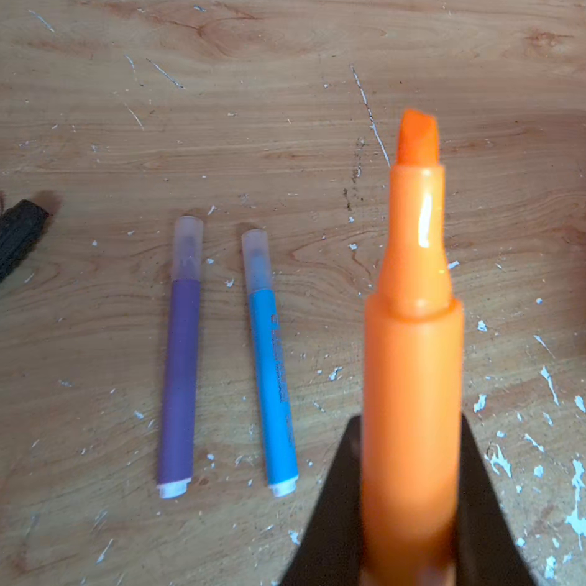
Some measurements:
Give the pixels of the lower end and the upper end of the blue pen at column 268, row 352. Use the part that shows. column 285, row 495 and column 254, row 229
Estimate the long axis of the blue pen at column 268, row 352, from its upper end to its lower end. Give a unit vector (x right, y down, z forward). [0.16, 0.96, -0.24]
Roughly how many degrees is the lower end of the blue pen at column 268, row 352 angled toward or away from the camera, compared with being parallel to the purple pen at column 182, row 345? Away from the camera by 1 degree
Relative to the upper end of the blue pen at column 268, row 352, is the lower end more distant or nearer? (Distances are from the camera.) Nearer
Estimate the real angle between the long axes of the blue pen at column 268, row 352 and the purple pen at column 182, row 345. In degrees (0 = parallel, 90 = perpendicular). 6 degrees
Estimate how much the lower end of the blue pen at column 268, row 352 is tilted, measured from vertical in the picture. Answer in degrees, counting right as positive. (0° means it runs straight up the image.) 7
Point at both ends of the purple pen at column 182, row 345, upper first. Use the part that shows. column 190, row 216 and column 172, row 497
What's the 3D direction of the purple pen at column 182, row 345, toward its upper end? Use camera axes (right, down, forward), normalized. [-0.06, -0.97, 0.25]
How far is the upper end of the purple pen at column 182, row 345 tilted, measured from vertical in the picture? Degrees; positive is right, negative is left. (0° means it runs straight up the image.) 4
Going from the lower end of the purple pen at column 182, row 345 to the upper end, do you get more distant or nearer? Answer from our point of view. More distant
